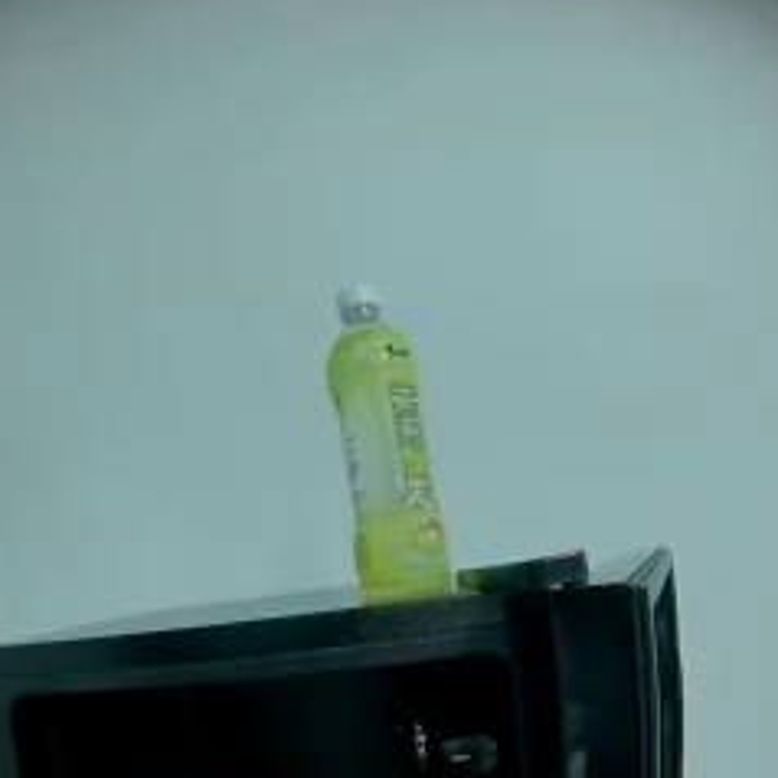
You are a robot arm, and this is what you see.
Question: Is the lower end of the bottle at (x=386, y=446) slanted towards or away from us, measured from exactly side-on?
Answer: Towards us

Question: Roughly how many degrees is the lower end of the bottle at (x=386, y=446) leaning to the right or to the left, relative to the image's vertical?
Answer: 9 degrees to the right

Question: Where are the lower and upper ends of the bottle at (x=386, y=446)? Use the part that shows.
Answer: (x=408, y=599) and (x=356, y=289)

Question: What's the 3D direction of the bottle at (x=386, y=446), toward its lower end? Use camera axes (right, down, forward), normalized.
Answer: (0.18, 0.93, -0.32)

